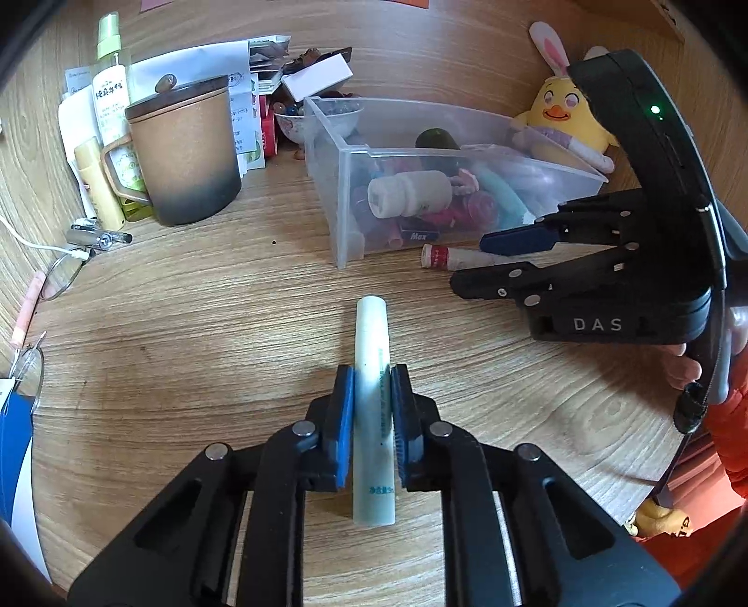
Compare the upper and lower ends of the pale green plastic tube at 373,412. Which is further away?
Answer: The upper end.
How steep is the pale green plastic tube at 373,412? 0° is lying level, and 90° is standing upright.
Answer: 0 degrees.
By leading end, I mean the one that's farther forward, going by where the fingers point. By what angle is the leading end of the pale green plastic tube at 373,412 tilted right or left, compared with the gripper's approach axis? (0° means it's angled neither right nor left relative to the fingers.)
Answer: 0 degrees.
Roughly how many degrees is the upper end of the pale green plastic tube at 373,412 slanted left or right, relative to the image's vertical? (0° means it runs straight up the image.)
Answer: 0 degrees.
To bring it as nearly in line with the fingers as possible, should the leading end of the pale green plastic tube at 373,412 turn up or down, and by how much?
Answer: Turn it 35 degrees down.
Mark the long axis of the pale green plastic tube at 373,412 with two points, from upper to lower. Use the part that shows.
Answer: 372,296 and 374,527
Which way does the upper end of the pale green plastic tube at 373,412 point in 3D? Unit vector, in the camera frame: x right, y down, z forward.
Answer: x=-0.01, y=-0.77, z=0.64
